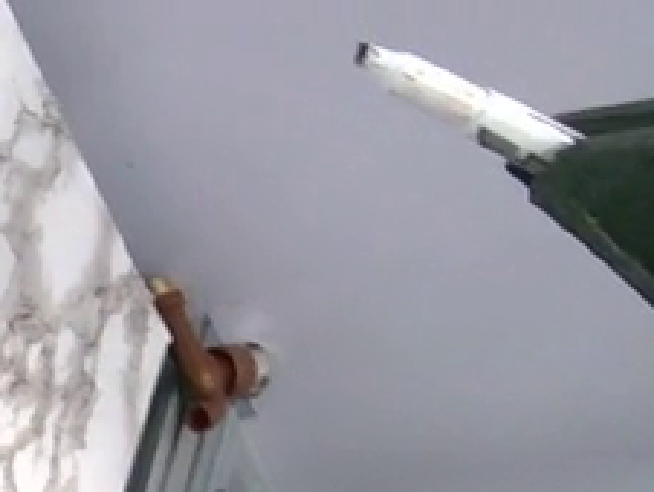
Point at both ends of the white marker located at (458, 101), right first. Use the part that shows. (565, 155) and (357, 49)
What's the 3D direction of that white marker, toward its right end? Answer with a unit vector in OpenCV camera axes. (0.81, 0.47, 0.36)
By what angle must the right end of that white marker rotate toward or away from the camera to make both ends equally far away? Turn it toward the camera by 22°.
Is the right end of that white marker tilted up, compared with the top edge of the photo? Nope.
